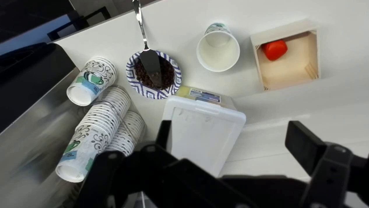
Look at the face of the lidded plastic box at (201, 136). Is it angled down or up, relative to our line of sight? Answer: Down
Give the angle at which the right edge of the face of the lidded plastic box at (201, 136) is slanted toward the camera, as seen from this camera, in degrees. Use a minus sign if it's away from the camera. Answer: 5
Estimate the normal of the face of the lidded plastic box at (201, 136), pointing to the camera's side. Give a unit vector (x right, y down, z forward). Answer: [-0.13, 0.59, -0.79]
